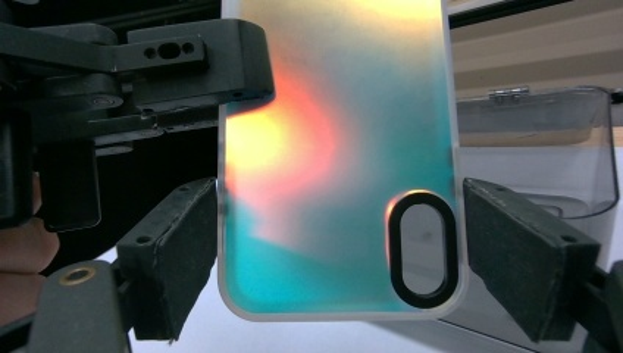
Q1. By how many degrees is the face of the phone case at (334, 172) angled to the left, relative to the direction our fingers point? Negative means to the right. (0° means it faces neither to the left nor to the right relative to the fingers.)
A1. 2

